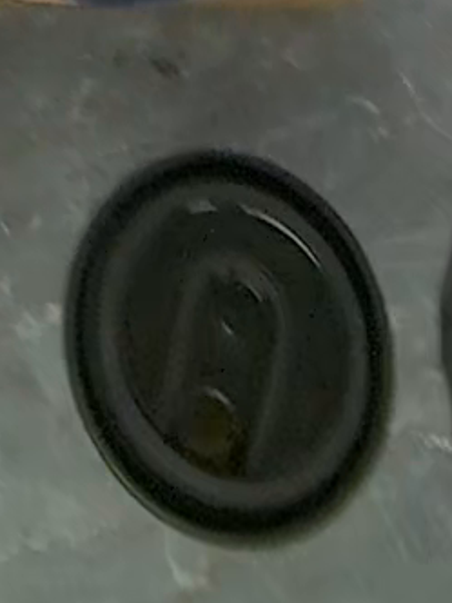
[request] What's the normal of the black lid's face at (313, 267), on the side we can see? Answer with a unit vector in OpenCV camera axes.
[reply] x=0.09, y=-0.06, z=-0.99
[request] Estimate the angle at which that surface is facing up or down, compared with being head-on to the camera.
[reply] 5° up
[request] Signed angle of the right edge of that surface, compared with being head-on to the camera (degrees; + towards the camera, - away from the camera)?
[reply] -8
